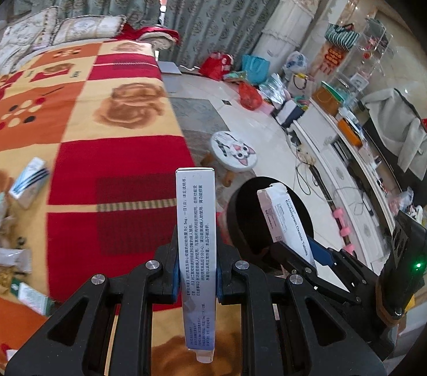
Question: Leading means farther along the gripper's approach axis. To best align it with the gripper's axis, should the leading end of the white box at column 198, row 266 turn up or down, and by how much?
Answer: turn it down by 74°

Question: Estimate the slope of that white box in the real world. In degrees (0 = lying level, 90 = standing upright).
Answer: 30°

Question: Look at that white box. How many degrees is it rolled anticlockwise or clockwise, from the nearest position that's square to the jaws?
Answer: anticlockwise by 2°

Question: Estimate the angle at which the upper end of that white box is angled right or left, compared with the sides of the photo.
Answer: left by 2°

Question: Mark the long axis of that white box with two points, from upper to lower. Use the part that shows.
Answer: column 195, row 167 and column 200, row 362

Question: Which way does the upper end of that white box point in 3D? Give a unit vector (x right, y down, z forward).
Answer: [-0.03, -1.00, 0.02]

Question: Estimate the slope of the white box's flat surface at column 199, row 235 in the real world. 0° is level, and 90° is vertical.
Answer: 37°

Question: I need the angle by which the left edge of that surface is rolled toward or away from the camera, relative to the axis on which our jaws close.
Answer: away by 3°

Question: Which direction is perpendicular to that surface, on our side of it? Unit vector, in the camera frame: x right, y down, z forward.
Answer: [0.05, -0.04, -1.00]

